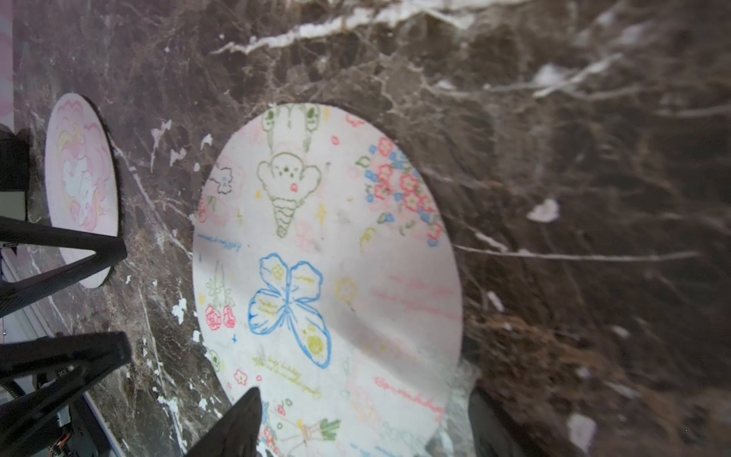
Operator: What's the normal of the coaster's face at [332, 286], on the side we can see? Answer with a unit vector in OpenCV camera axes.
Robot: x=-0.45, y=0.09, z=-0.89
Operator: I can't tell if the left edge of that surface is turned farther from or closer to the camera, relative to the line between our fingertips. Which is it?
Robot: Farther
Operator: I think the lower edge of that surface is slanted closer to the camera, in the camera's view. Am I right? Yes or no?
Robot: No
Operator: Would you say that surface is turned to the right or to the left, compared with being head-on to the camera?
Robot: Left
